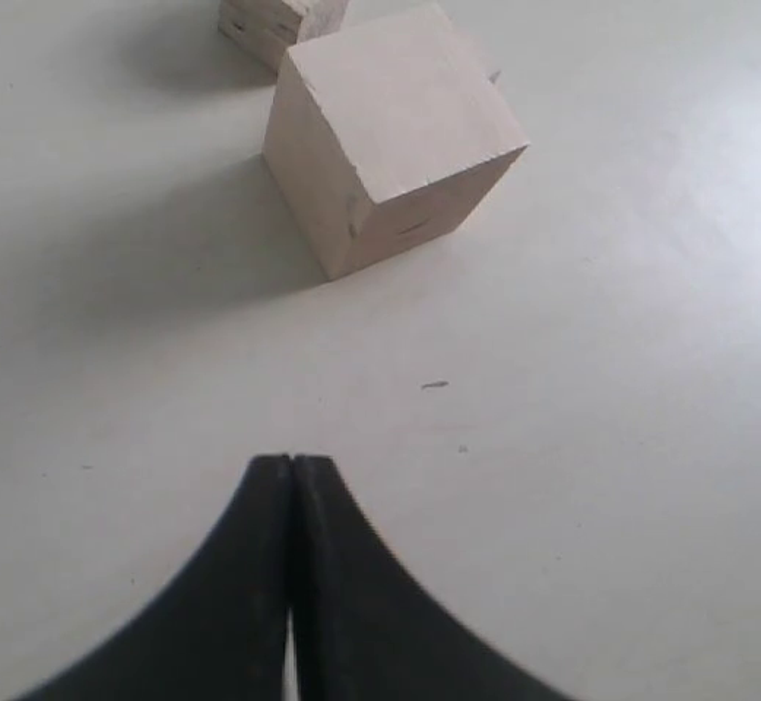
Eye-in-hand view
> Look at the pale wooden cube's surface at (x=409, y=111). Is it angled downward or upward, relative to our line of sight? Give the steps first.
Normal (right, down, forward): x=0.28, y=-0.30, z=-0.91
Result: up
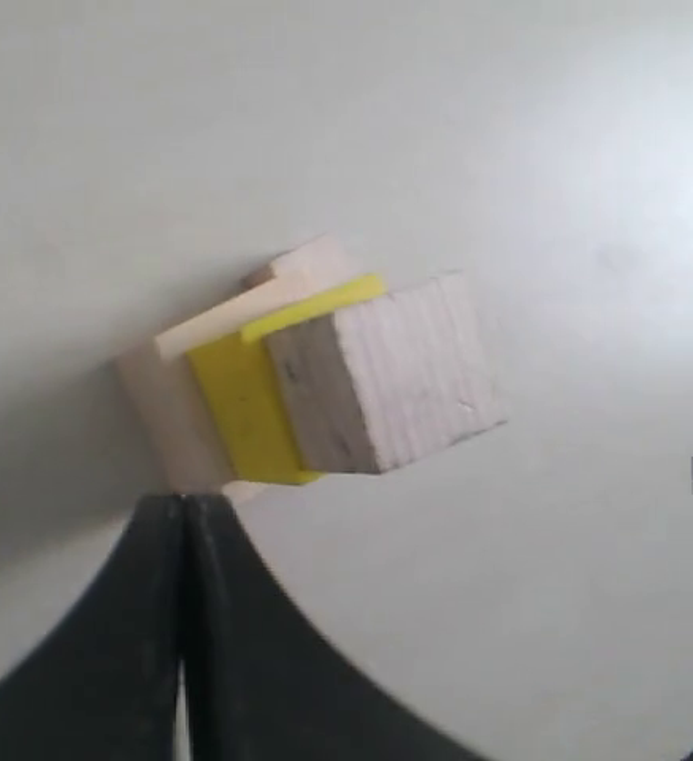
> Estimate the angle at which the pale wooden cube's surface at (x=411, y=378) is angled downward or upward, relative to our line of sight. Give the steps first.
Normal (right, down, forward): x=0.48, y=-0.10, z=-0.87
Result: up by 7 deg
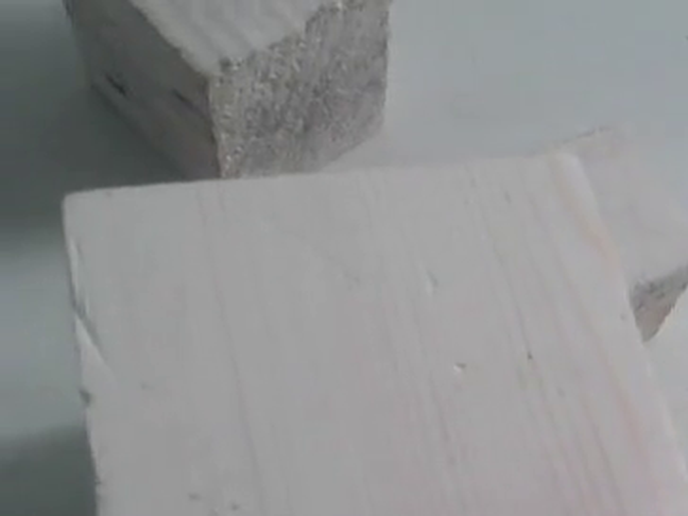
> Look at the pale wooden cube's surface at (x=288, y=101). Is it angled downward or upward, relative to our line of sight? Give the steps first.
Normal (right, down, forward): x=0.66, y=0.65, z=-0.37
Result: down
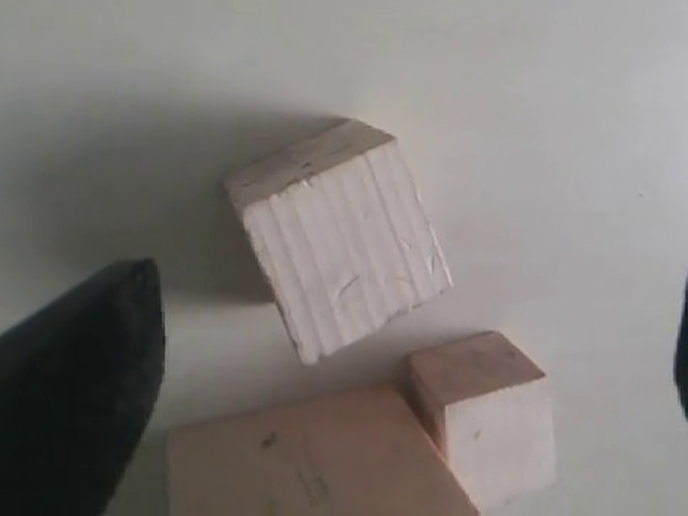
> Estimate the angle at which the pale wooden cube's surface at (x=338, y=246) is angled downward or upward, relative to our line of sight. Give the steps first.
Normal (right, down, forward): x=0.24, y=0.26, z=-0.93
Result: down by 15 deg
